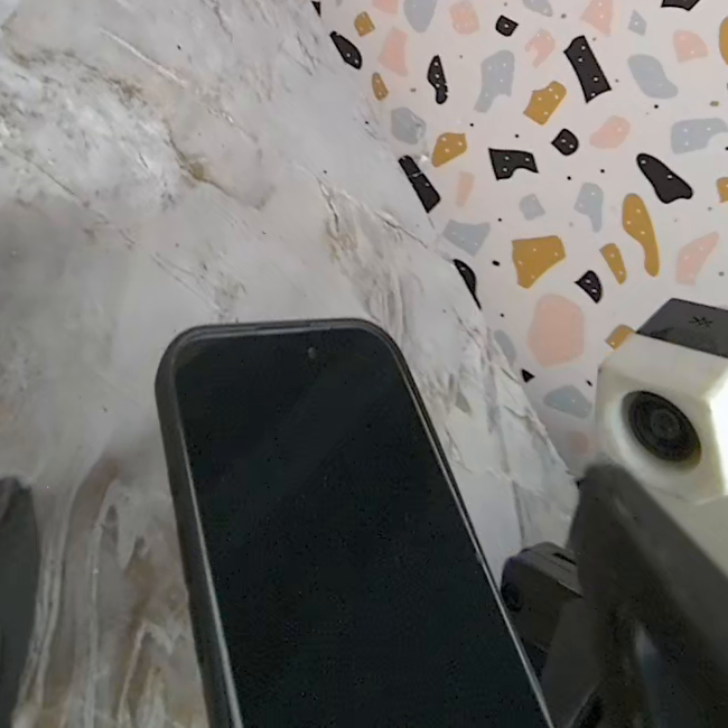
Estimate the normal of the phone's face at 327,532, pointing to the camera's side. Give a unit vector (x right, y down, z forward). (0.49, -0.44, -0.75)
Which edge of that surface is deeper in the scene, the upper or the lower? upper
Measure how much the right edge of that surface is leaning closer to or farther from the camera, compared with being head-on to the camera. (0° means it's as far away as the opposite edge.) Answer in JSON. {"direction": "farther", "degrees": 29}
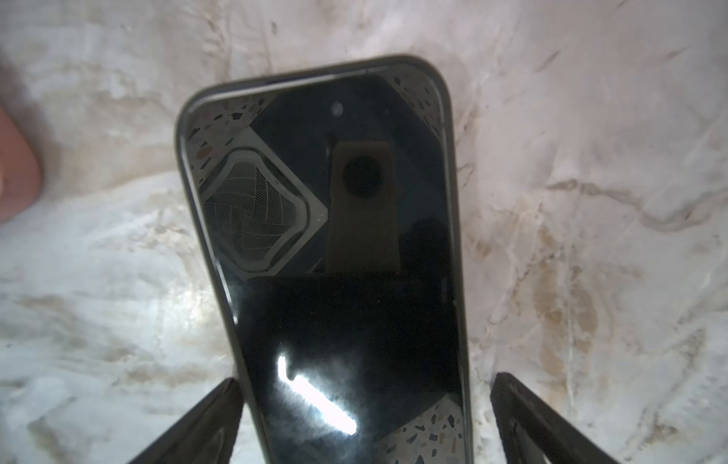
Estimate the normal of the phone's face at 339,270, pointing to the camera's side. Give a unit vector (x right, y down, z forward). (0.01, 0.16, -0.99)
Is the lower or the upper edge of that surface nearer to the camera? upper
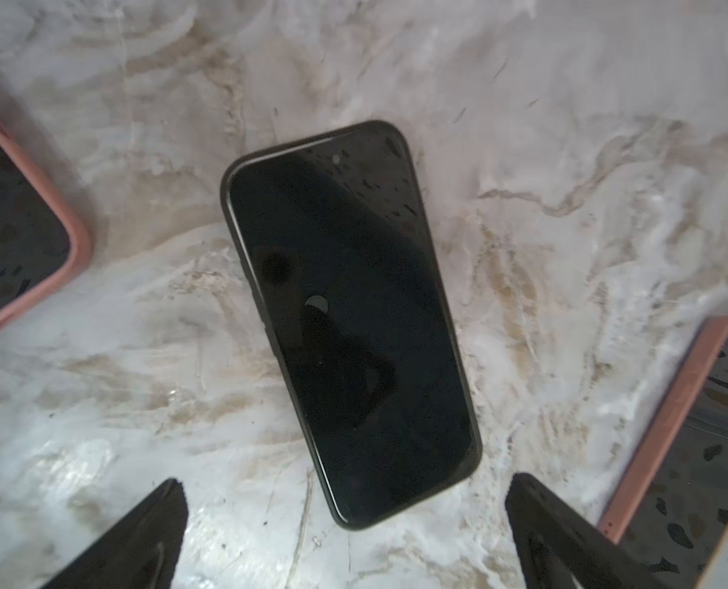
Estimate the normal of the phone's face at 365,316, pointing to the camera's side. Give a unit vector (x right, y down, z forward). (0.24, 0.08, -0.97)
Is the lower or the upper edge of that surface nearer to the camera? upper
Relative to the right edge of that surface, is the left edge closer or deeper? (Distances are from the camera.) closer
